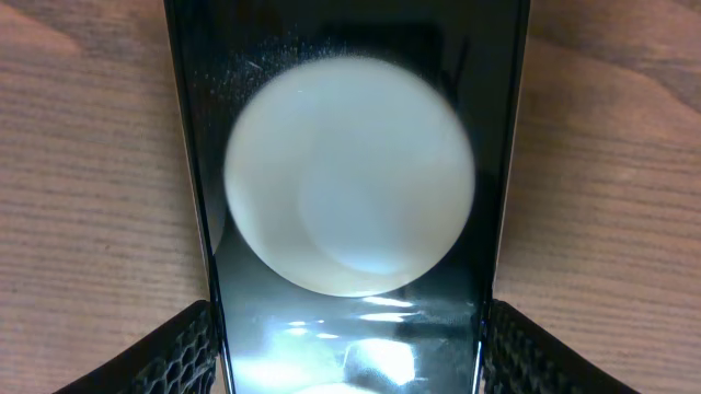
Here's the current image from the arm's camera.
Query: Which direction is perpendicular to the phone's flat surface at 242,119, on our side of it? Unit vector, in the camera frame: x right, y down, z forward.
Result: [-0.03, 0.33, -0.94]
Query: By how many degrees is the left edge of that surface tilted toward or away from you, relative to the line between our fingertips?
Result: away by 1 deg
